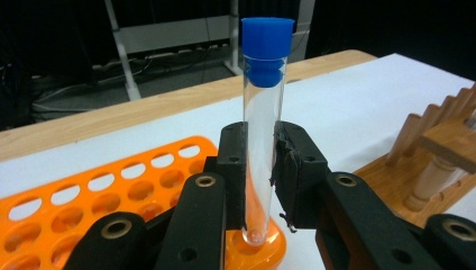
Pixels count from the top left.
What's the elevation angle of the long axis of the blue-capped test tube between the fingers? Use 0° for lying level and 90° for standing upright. 83°
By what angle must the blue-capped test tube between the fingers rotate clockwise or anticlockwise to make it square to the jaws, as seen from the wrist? 0°
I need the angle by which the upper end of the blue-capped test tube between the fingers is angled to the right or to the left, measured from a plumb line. 2° to the left
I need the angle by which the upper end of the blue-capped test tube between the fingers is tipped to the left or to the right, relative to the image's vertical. 3° to the right
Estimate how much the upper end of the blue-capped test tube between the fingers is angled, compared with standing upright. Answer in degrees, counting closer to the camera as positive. -7
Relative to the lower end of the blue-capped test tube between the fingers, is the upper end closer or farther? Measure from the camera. closer
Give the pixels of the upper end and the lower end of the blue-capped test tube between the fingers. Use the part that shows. (267,18) and (254,245)
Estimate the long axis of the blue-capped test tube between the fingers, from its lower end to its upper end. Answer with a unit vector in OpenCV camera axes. [0.00, -0.85, -0.53]
